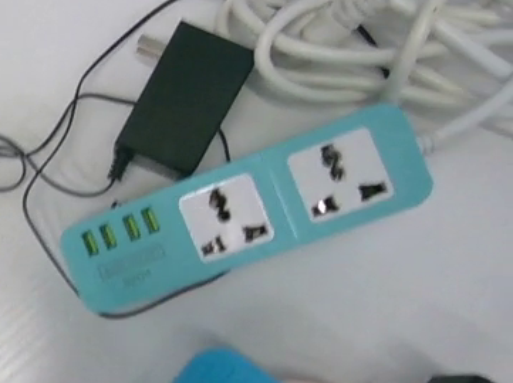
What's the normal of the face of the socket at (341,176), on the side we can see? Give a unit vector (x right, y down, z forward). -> (0.18, -0.04, -0.98)
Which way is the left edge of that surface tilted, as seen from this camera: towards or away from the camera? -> towards the camera
